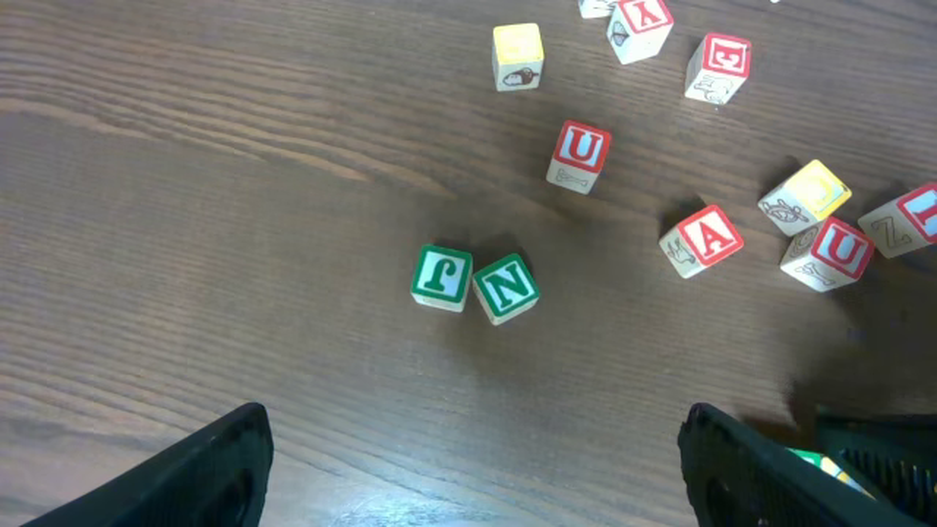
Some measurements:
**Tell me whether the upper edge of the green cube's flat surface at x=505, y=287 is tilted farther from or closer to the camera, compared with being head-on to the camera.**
Farther from the camera

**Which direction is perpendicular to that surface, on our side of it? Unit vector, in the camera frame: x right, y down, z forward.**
x=-0.02, y=-0.26, z=-0.97

